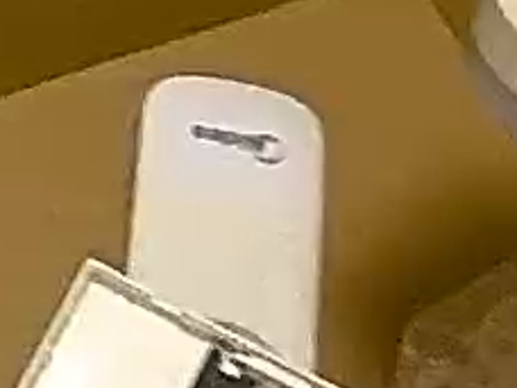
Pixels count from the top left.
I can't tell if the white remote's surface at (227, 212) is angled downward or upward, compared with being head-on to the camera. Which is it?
Up
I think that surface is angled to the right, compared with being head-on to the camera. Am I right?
Yes
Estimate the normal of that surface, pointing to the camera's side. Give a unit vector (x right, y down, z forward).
[0.29, -0.51, -0.81]
